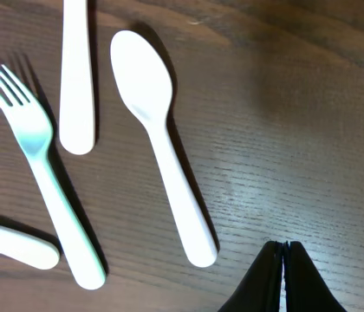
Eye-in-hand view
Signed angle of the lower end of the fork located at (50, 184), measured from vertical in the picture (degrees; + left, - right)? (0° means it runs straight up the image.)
-21
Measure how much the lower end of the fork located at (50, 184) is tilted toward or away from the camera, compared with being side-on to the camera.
Away by 8°
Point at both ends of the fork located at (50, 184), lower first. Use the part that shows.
(91, 291) and (3, 65)
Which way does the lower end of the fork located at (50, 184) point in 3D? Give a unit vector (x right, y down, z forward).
(0.24, 0.96, 0.14)
